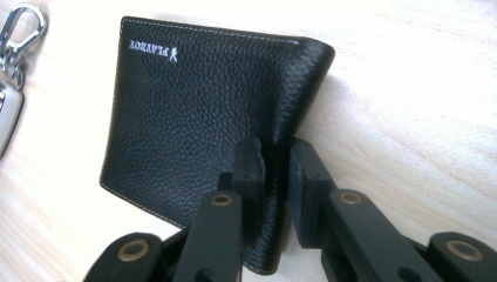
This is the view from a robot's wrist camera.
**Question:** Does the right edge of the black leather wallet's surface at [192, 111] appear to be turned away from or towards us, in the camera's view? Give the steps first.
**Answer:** Normal (right, down, forward): [-0.36, 0.08, -0.93]
Result: towards

